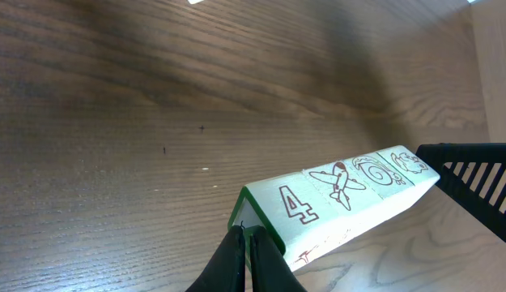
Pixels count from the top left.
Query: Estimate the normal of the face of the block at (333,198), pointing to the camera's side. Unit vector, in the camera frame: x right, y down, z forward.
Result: [0.30, -0.73, -0.61]
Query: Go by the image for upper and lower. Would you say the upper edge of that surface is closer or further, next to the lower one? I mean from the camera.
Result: Further
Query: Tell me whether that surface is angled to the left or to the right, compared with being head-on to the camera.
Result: Right
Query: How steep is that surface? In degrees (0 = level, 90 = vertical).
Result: 42 deg
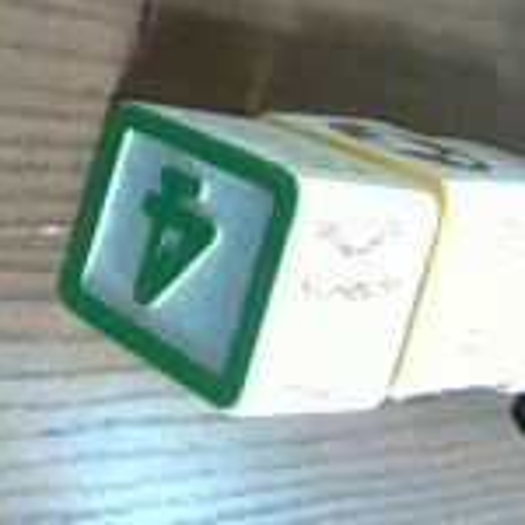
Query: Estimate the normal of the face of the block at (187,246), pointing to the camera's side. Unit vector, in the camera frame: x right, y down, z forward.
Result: [-0.55, -0.01, -0.83]
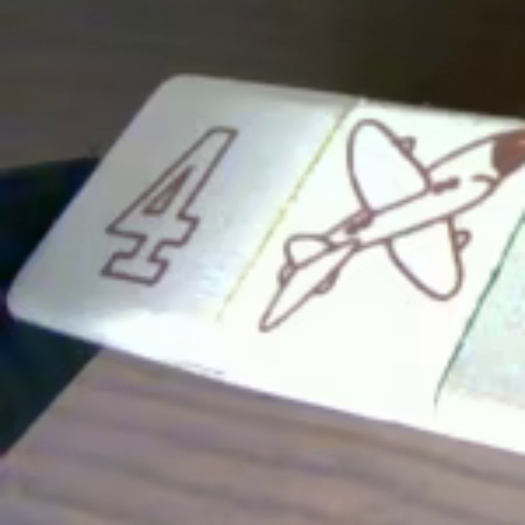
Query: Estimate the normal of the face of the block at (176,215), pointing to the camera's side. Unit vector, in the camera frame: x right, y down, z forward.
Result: [-0.74, -0.25, -0.63]
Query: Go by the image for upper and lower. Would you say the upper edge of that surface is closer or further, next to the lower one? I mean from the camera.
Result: Further
